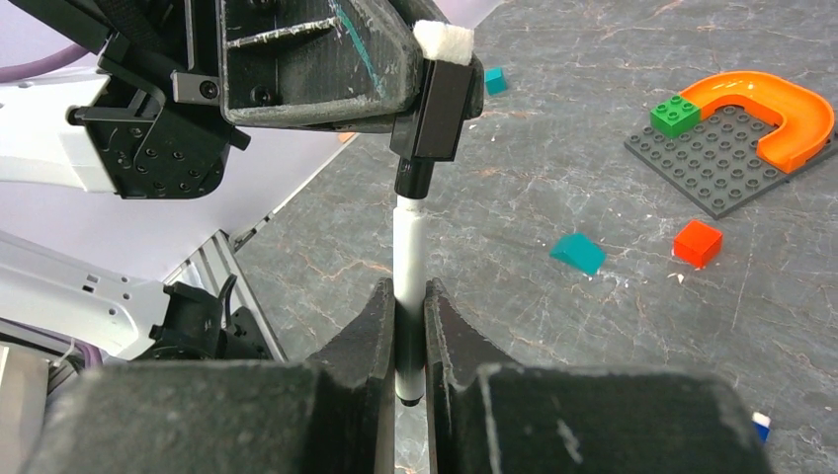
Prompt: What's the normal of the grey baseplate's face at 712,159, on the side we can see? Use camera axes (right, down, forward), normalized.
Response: (-0.45, -0.53, -0.72)

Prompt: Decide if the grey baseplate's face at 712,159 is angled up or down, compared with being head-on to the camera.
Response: up

